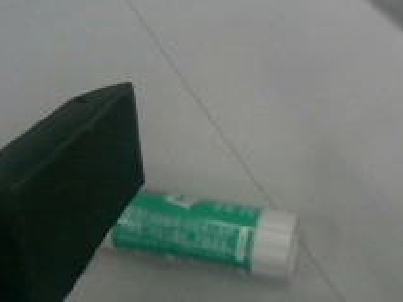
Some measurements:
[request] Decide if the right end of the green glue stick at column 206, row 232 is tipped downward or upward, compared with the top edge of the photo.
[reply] Downward.
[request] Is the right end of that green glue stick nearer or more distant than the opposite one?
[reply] Nearer.
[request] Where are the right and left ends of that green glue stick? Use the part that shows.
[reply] column 296, row 247 and column 111, row 215
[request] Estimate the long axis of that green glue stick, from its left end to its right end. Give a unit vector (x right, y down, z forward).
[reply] x=0.92, y=0.15, z=-0.35
